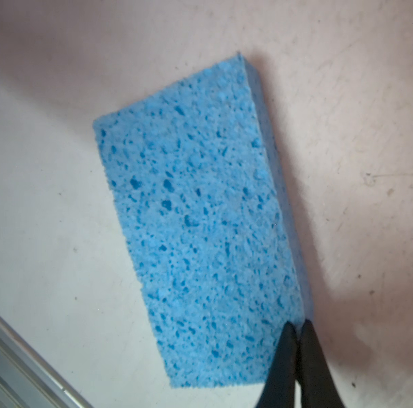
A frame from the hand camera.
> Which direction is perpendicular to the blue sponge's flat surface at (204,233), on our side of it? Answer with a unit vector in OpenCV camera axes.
[-0.54, 0.13, -0.83]
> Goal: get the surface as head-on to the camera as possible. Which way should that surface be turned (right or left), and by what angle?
turn it right by 34°
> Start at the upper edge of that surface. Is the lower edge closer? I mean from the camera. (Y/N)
N
